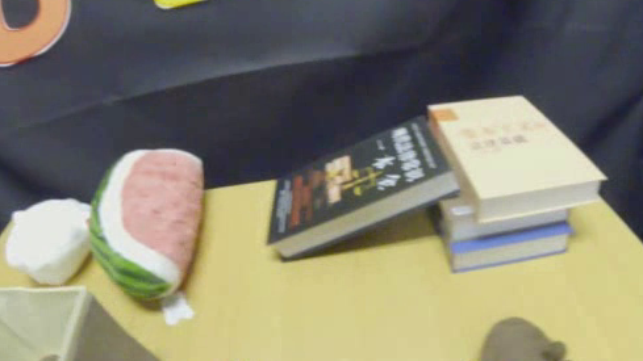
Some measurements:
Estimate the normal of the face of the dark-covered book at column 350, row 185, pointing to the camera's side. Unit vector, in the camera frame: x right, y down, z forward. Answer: (-0.50, -0.70, -0.51)
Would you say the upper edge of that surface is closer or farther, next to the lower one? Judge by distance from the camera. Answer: farther
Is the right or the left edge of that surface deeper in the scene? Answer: the left edge
